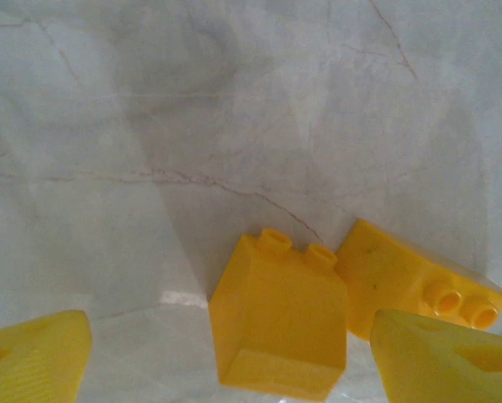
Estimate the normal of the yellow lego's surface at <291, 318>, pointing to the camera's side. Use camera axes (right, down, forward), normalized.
[0.40, -0.43, -0.81]
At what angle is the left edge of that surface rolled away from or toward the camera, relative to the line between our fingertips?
20° toward the camera
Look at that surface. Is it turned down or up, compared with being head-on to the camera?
up
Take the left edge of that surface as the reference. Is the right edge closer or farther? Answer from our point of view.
farther
